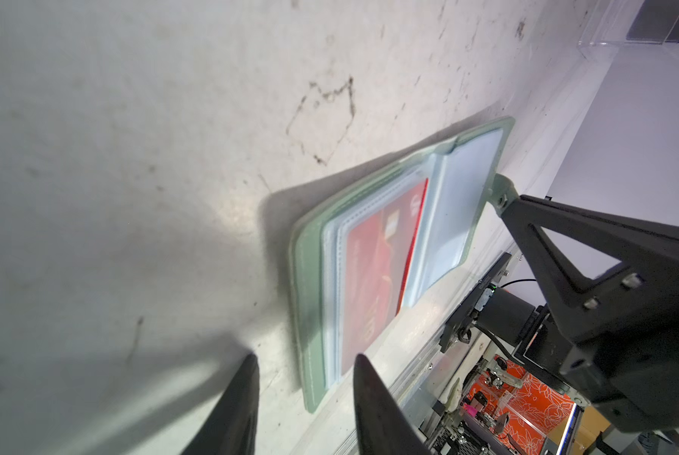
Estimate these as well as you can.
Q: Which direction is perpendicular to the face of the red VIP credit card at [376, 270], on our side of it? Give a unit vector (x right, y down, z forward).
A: [0.71, 0.41, -0.57]
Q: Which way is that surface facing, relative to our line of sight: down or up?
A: down
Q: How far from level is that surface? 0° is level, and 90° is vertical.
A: 3 degrees
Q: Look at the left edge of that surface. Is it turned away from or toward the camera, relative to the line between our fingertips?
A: toward
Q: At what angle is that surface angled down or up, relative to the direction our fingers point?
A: 5 degrees down
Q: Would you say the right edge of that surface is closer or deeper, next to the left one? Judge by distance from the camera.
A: deeper
